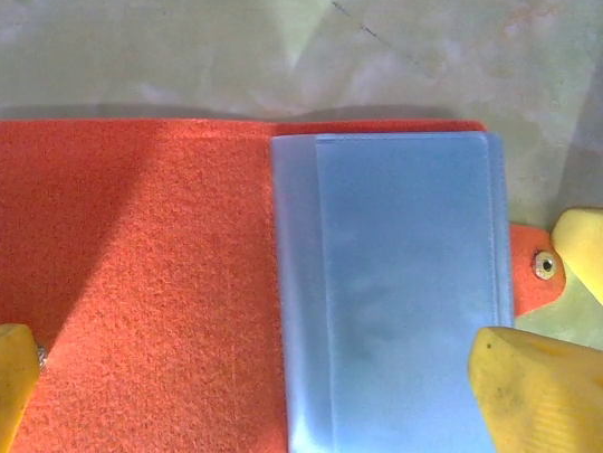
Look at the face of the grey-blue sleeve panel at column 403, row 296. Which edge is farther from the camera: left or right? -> the right edge
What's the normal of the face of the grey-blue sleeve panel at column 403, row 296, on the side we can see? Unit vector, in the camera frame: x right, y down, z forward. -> (0.34, 0.04, -0.94)
